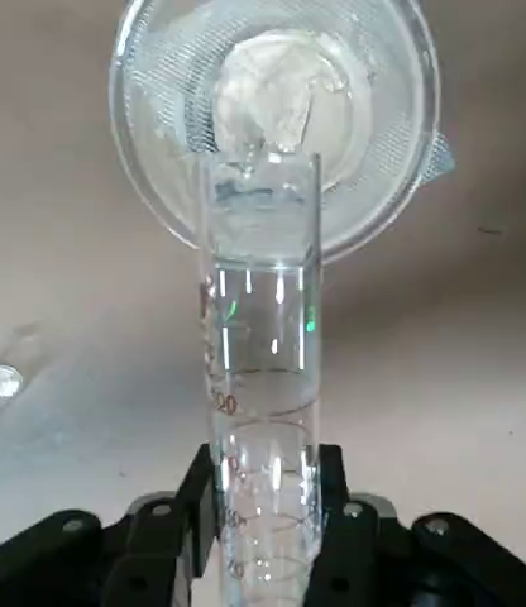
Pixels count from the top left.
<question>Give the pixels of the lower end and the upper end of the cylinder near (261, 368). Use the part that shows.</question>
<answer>(280, 605) and (245, 151)</answer>
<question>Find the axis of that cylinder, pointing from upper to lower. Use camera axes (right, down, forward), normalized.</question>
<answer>(0.07, 0.98, 0.17)</answer>
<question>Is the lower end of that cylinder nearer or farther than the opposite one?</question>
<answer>Farther.</answer>
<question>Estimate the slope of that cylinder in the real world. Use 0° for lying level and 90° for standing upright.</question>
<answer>9 degrees.</answer>
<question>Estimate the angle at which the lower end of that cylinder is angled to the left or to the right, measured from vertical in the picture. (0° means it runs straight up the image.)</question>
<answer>4 degrees right.</answer>
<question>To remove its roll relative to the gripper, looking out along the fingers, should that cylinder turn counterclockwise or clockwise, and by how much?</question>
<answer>Turn it 3 degrees CW.</answer>
